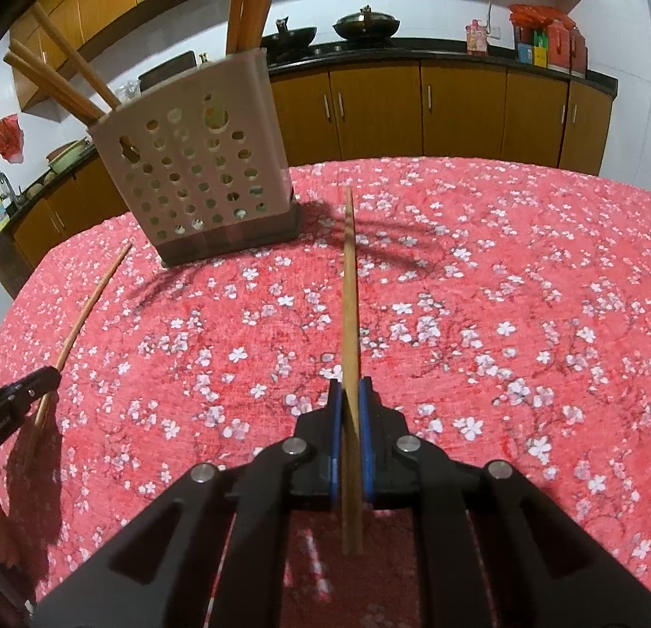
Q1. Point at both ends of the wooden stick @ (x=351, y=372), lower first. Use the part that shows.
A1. (x=353, y=555) and (x=349, y=187)

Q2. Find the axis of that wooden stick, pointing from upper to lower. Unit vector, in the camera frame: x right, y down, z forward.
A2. (-0.05, 0.76, -0.65)

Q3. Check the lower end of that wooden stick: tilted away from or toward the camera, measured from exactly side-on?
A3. Toward the camera

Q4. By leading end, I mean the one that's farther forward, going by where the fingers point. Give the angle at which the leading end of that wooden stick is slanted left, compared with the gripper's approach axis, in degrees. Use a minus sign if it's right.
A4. 1

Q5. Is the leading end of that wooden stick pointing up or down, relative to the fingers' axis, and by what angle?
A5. Up by 35°

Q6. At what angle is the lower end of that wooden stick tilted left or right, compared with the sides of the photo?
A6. Right by 1°

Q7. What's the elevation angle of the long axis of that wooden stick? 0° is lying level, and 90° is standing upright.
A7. 1°

